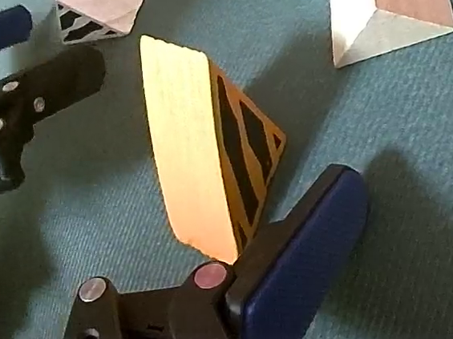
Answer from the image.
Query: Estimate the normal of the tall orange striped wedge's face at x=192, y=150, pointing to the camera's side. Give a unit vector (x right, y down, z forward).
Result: x=-0.64, y=0.39, z=-0.66
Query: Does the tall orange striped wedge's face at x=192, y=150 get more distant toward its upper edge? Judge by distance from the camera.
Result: No
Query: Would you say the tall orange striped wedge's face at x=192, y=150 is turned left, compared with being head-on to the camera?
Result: Yes
